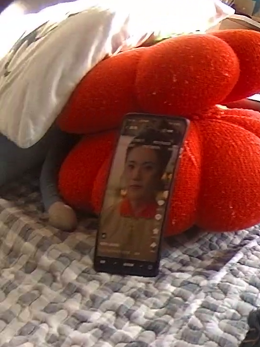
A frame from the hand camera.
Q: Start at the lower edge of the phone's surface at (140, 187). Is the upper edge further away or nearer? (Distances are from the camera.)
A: Further away
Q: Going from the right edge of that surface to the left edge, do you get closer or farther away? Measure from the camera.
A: Farther away
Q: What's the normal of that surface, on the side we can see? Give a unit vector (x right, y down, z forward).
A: [-0.28, -0.19, -0.94]
